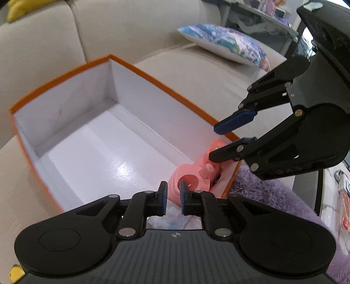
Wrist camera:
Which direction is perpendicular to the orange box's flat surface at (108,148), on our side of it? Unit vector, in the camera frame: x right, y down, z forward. (0.19, -0.56, -0.81)
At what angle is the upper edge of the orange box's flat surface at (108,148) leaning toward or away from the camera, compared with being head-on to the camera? 32 degrees away
